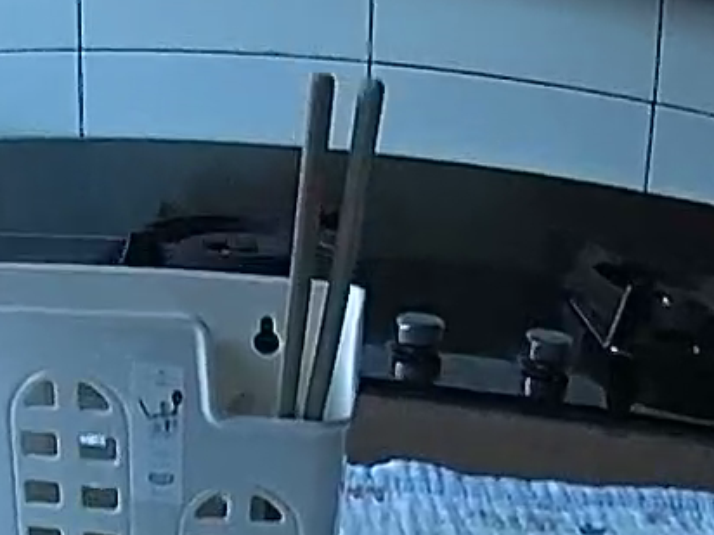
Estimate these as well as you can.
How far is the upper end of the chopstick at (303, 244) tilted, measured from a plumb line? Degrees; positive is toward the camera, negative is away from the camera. 28
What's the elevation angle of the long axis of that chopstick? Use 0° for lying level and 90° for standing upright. 62°
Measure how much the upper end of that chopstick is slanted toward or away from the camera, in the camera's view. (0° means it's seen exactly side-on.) 39° toward
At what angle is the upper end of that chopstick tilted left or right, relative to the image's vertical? 6° right
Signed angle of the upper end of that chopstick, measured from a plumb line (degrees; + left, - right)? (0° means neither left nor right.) -3
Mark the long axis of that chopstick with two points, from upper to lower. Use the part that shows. (321, 72) and (282, 418)
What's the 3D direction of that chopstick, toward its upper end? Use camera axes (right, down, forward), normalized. (0.14, -0.77, -0.63)
